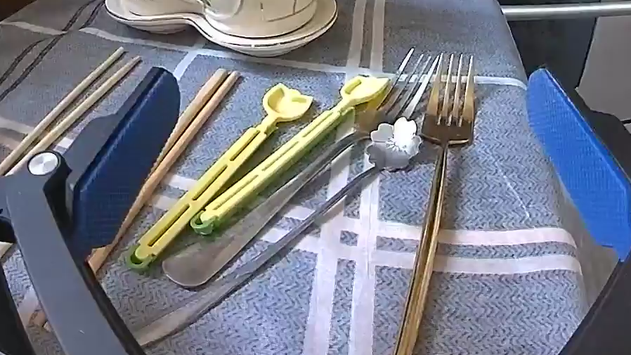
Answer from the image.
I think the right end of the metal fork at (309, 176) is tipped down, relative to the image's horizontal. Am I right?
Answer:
no
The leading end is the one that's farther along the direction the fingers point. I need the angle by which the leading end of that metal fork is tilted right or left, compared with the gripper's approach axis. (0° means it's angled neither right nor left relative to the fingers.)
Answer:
37° right
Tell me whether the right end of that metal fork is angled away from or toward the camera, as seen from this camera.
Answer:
away
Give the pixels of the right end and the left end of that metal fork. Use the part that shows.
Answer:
(438, 57) and (171, 281)
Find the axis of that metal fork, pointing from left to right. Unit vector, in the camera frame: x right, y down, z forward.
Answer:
(0.65, -0.59, 0.47)
